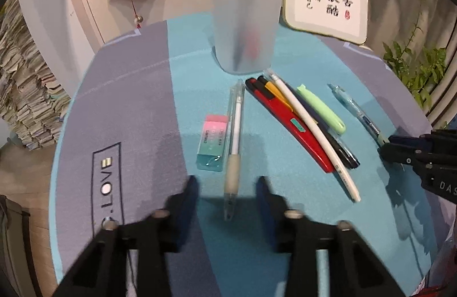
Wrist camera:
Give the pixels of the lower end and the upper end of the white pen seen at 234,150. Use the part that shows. 228,220 and 240,79
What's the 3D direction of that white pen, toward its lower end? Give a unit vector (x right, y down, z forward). (-0.09, 0.88, -0.47)
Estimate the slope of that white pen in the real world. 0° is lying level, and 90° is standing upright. 1 deg
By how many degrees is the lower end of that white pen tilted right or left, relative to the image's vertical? 5 deg left
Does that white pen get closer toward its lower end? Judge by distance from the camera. yes
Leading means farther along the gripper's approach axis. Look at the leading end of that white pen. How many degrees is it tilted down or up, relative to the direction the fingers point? 43 deg up
